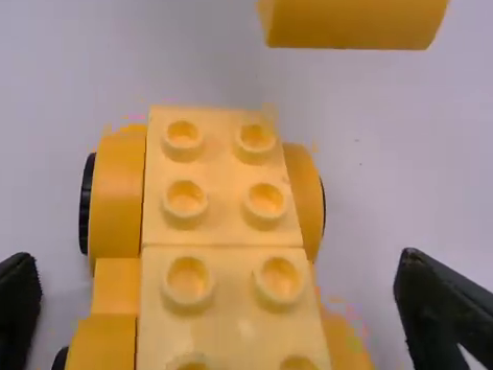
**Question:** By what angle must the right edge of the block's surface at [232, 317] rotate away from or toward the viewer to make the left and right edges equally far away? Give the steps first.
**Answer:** Normal (right, down, forward): (0.19, -0.57, -0.80)
Result: Turn it toward the viewer by 10°

